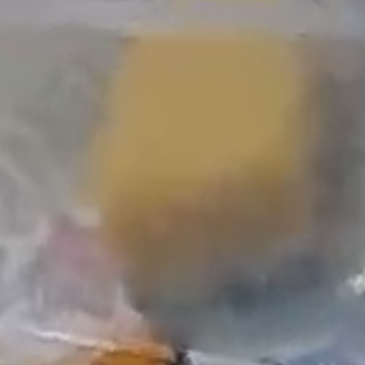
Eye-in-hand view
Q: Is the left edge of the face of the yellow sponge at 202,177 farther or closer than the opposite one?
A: farther
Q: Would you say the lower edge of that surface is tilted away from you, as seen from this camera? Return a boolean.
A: true
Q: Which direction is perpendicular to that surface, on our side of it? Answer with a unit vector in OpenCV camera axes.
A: (-0.47, 0.71, -0.52)
